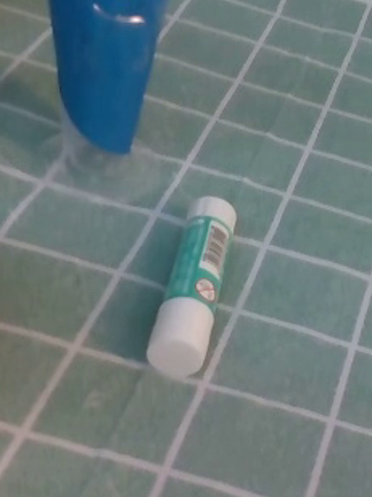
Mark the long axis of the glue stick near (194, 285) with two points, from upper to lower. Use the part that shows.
(217, 198) and (171, 375)
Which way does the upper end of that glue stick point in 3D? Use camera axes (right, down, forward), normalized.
x=0.18, y=-0.65, z=0.74
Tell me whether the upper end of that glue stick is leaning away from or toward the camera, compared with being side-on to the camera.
Away from the camera
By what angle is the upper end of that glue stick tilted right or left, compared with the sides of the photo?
15 deg right
